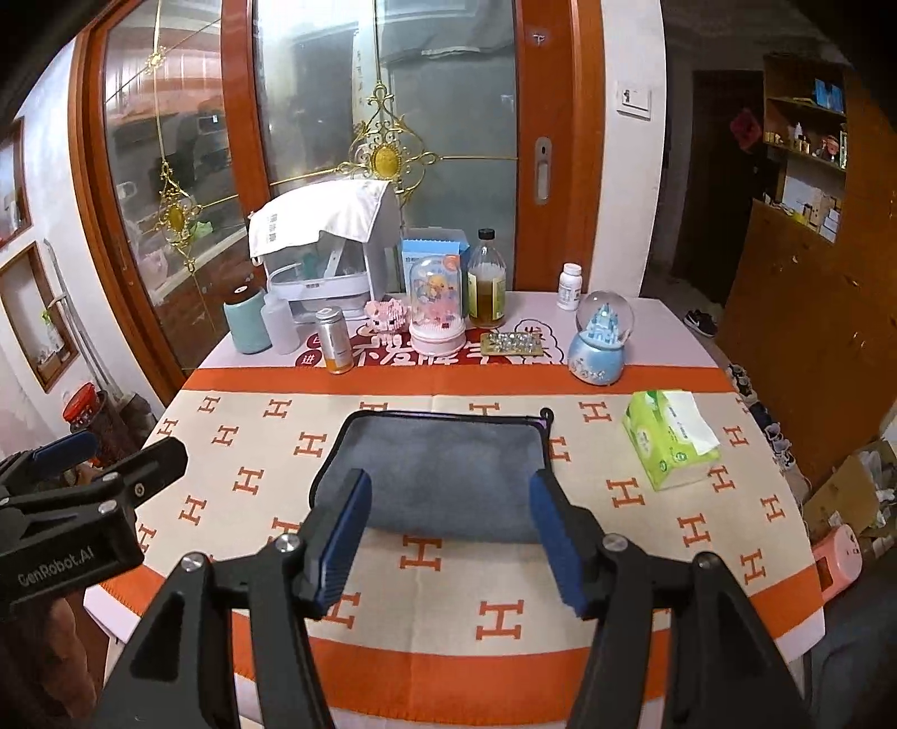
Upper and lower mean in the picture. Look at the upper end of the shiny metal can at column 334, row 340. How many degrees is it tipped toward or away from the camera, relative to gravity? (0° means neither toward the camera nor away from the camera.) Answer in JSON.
{"direction": "away", "degrees": 6}
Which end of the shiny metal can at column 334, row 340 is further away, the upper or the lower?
The lower end
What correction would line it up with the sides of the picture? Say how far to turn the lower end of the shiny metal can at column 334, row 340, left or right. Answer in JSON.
{"turn": "left", "degrees": 11}
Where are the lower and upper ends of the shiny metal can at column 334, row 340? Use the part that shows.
column 341, row 373 and column 328, row 306
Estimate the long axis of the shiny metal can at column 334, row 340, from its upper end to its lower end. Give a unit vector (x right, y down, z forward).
x=0.03, y=0.86, z=0.52
